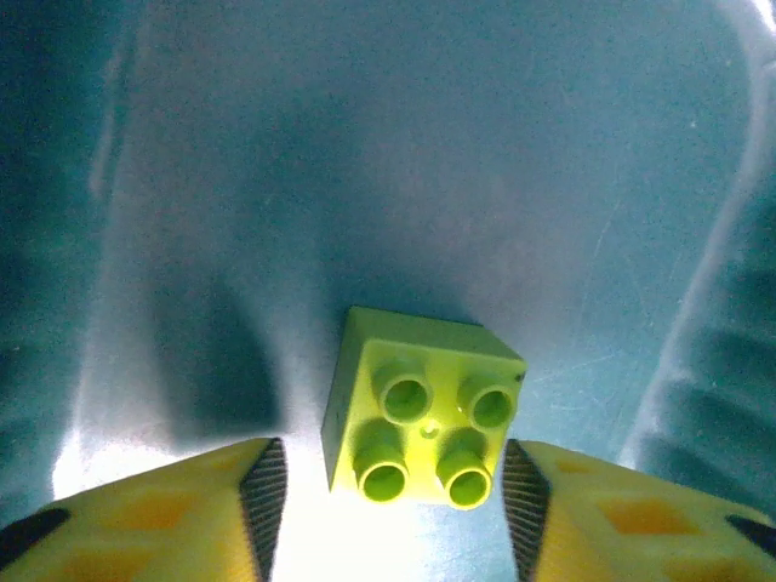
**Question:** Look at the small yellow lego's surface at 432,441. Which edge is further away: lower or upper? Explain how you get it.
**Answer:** Normal (right, down, forward): x=0.19, y=0.24, z=-0.95
Result: The lower edge

